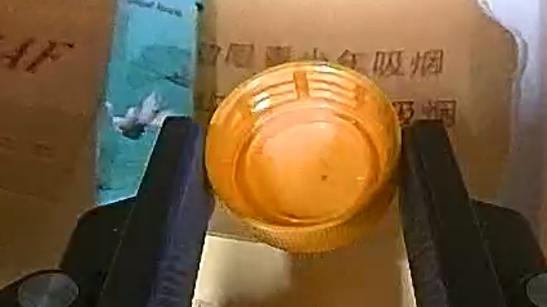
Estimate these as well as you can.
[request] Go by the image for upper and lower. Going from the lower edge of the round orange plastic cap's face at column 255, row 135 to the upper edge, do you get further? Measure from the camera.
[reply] yes
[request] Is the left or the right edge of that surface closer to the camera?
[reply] the right edge
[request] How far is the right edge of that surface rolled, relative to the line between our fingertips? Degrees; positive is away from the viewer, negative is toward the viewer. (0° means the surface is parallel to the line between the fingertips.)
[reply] -5
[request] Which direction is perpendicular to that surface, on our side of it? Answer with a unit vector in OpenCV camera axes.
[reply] [-0.13, -0.28, -0.95]
